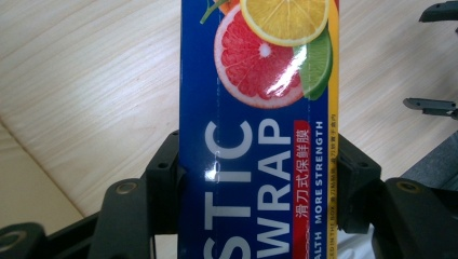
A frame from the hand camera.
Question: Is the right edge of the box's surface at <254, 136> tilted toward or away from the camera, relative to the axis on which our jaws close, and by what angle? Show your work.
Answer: Normal (right, down, forward): x=0.02, y=-0.01, z=-1.00
Line between the fingertips: x=1.00, y=0.00, z=0.00
Result: 1° away

